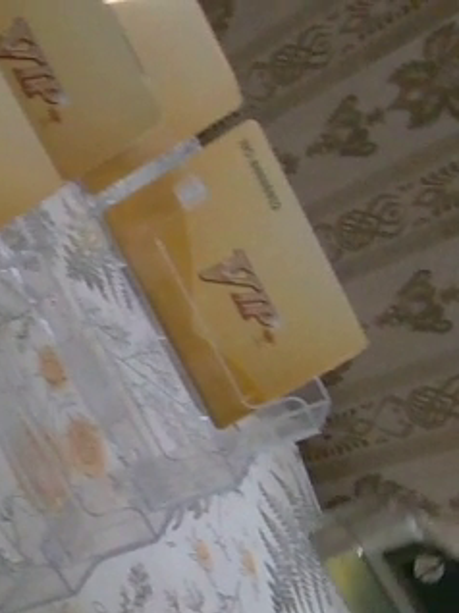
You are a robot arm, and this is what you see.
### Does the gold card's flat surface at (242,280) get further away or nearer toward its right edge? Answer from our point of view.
further away

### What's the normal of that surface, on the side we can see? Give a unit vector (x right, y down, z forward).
[0.40, 0.02, -0.91]

